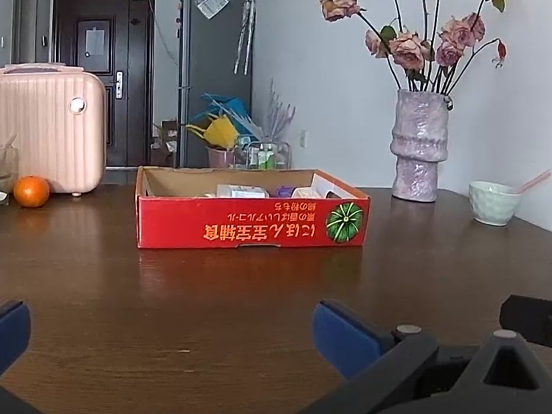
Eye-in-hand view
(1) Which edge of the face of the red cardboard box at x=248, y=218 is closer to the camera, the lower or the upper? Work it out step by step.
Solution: Normal (right, down, forward): (0.26, 0.29, -0.92)
Result: The upper edge.
